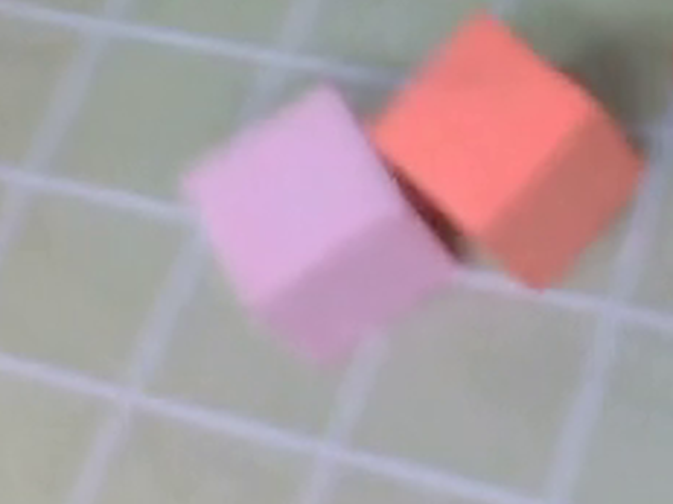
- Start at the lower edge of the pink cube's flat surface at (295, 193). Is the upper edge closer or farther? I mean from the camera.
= Farther
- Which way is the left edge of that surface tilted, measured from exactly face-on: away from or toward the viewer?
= Away
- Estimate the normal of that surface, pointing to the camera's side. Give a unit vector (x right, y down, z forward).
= [-0.31, -0.37, -0.88]
